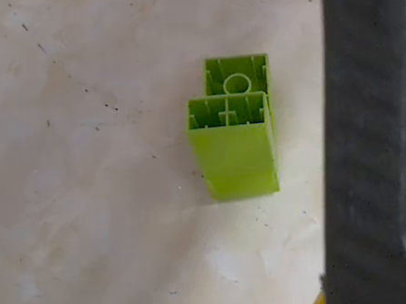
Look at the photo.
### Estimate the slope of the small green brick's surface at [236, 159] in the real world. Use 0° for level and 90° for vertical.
90°

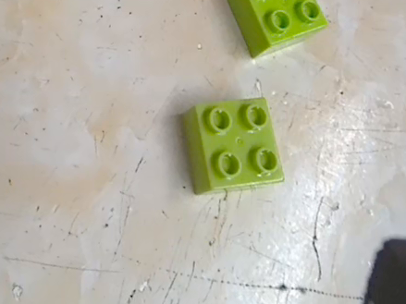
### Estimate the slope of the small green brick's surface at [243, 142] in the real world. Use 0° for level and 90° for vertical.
4°

